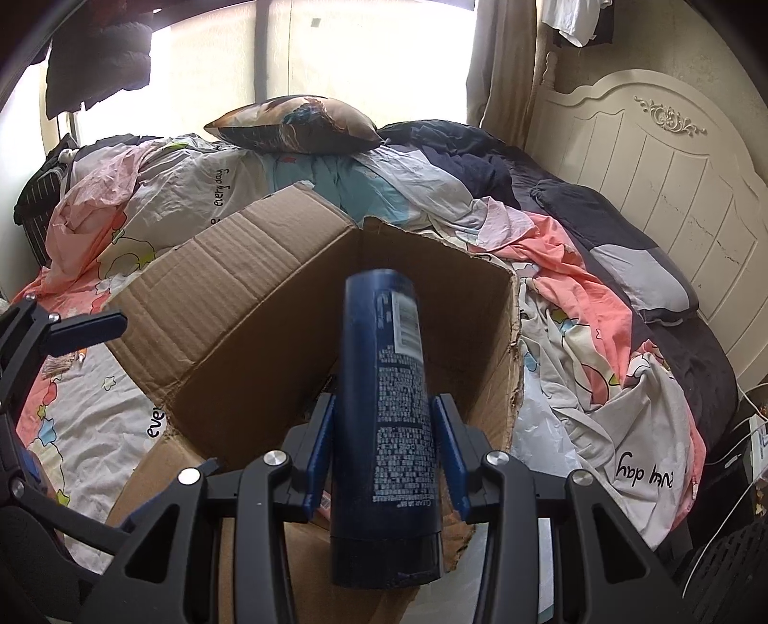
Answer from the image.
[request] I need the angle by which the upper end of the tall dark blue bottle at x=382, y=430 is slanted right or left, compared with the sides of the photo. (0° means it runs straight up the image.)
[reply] Left by 2°.
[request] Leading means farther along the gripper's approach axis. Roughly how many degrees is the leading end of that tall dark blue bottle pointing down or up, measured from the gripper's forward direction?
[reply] Up by 45°.
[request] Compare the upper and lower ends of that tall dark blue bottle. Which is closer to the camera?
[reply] Lower.
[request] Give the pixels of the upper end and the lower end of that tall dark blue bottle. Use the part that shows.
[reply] x=376, y=269 and x=389, y=588
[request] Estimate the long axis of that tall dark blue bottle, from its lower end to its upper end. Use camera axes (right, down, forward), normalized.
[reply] (-0.04, -0.83, 0.55)
